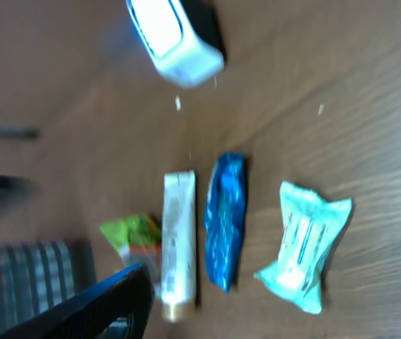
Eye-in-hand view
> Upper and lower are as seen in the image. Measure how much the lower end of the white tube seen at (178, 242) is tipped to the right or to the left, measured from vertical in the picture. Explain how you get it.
Ends: lower (177, 321); upper (180, 170)
Result: 1 degree left
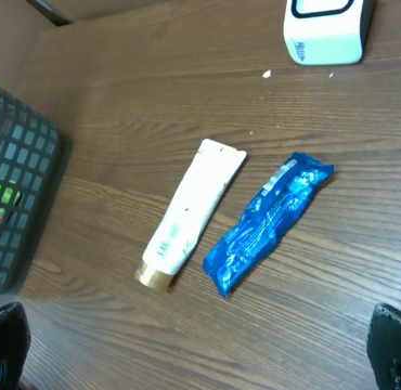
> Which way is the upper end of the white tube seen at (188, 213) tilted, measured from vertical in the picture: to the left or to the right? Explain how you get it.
Ends: upper (225, 141); lower (150, 288)
Result: right
